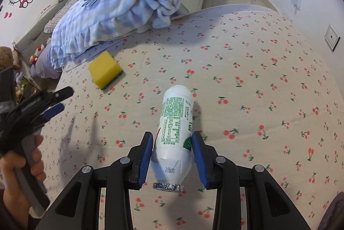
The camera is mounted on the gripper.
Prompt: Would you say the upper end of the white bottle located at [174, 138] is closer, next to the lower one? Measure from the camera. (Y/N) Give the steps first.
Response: Ends: upper [180, 85]; lower [166, 191]
Axis, lower to upper (right, down, forward): x=0.13, y=-0.87, z=0.47
Result: N

